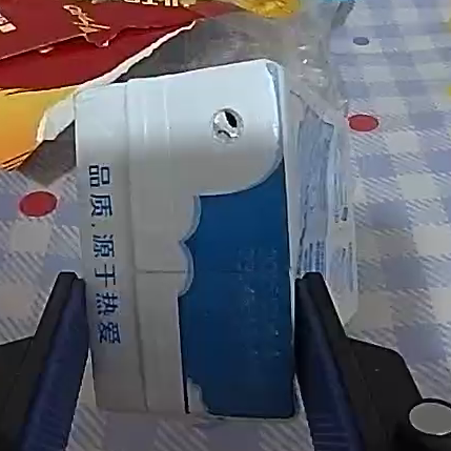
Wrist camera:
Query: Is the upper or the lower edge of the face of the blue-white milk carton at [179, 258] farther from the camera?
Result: Lower
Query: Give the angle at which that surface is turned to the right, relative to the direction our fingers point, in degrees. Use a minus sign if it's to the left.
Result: -15
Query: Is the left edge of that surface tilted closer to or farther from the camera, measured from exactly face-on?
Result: Farther
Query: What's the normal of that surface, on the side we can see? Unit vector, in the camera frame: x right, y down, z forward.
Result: [-0.20, 0.18, -0.96]
